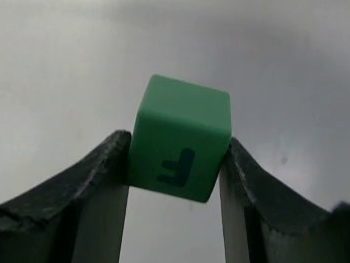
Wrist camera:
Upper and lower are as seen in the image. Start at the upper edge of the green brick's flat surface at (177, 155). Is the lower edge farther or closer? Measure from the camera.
farther
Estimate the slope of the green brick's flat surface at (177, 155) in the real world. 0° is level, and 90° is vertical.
7 degrees
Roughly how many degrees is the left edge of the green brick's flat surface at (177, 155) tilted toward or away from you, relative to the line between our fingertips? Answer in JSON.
{"direction": "away", "degrees": 2}
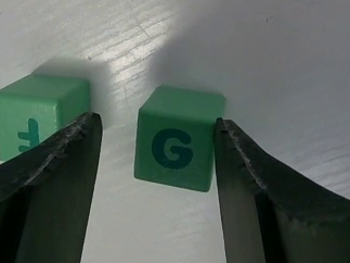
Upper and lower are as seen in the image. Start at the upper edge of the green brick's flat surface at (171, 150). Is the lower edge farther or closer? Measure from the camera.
farther
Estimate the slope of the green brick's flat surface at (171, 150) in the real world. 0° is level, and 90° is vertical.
4 degrees
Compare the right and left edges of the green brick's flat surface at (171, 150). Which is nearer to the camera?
right
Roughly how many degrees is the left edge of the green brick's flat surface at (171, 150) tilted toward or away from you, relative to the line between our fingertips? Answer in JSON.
{"direction": "away", "degrees": 8}
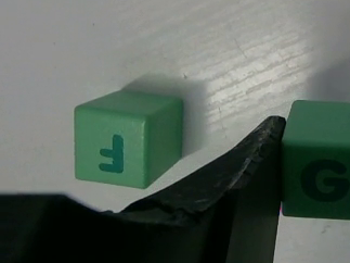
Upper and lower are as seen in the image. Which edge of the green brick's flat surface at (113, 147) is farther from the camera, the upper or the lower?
lower
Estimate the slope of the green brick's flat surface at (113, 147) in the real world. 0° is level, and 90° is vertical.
2 degrees
